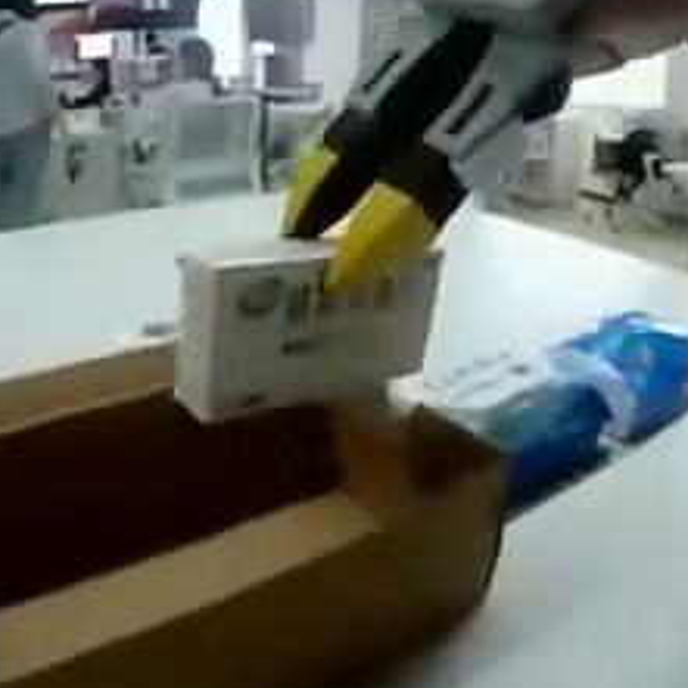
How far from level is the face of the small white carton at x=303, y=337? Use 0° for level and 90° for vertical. 88 degrees.
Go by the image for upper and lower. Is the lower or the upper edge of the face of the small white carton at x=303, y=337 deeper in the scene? Lower.
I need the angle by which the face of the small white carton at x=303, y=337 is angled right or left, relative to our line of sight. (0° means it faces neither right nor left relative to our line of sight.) Right by 38 degrees.
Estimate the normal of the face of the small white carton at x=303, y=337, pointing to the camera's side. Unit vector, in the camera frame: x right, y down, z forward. [0.62, 0.36, -0.70]
